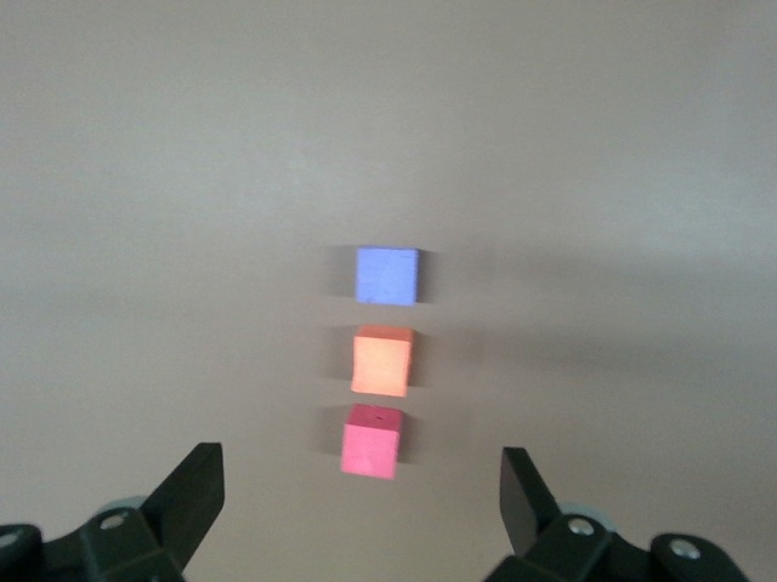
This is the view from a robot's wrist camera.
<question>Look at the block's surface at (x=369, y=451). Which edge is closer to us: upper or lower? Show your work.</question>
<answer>Normal (right, down, forward): (-0.10, 0.15, -0.98)
Result: upper</answer>
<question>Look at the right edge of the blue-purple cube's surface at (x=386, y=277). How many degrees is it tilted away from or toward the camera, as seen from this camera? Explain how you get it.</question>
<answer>Normal (right, down, forward): (-0.07, 0.13, -0.99)
Result: toward by 4 degrees</answer>
